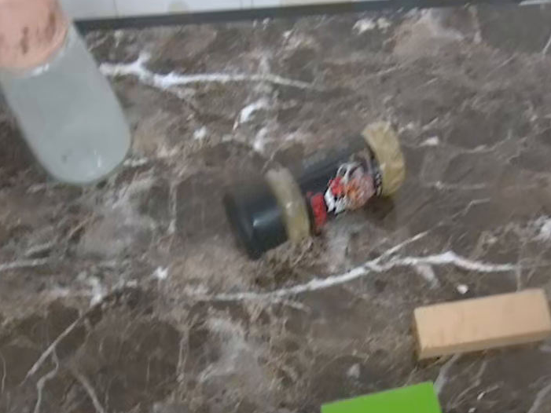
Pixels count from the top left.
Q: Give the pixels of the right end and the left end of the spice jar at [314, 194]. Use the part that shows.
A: [402, 152] and [232, 234]
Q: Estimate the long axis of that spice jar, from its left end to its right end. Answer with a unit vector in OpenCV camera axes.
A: [0.90, -0.39, 0.18]
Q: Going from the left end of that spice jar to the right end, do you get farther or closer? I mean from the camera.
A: farther
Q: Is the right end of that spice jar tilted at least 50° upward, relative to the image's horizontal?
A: no
